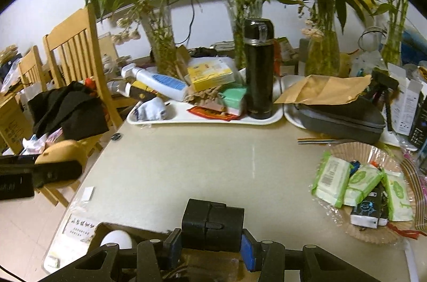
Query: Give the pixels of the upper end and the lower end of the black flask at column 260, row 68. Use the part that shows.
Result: column 260, row 18 and column 257, row 119
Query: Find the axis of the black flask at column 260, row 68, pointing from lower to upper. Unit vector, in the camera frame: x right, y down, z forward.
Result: x=-0.10, y=-0.71, z=-0.70
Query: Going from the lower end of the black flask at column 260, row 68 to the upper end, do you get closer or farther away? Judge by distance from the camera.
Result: closer
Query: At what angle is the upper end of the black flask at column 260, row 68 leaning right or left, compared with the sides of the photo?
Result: 1 degree right
